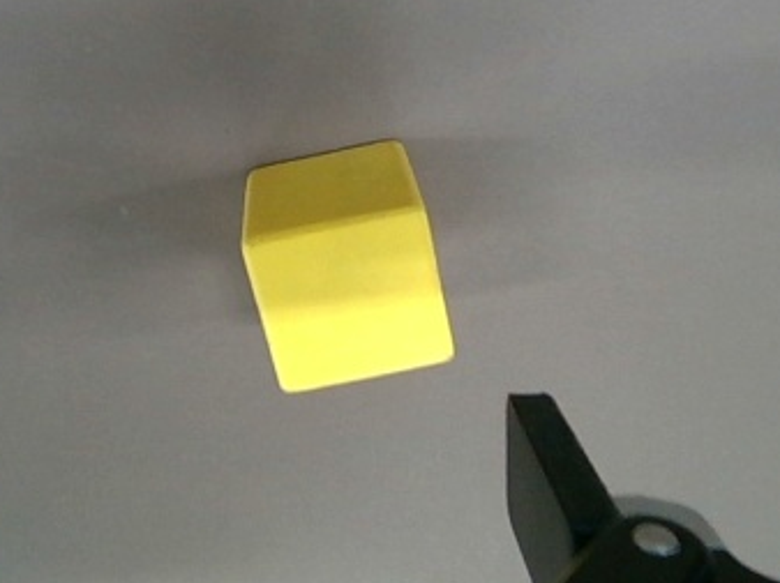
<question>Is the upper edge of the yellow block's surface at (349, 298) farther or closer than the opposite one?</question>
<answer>Closer.</answer>
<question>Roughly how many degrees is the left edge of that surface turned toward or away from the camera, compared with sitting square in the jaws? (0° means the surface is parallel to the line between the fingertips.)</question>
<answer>1° toward.</answer>
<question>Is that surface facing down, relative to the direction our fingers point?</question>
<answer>Yes.</answer>
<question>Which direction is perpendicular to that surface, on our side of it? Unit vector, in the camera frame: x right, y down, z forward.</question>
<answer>(0.12, 0.53, -0.84)</answer>
